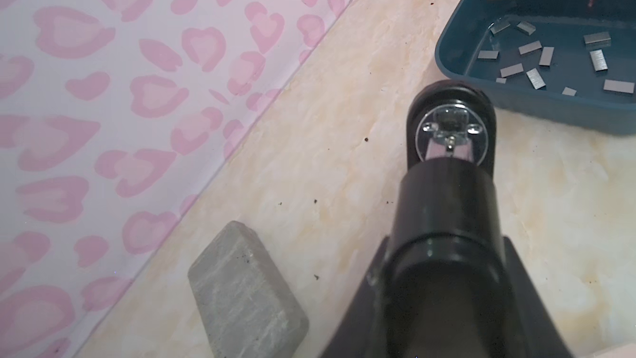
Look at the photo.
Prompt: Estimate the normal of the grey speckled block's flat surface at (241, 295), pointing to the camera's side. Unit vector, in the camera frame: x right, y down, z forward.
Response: x=-0.61, y=-0.43, z=-0.67

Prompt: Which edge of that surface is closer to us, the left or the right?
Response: Right

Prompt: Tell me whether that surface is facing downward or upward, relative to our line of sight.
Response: Up

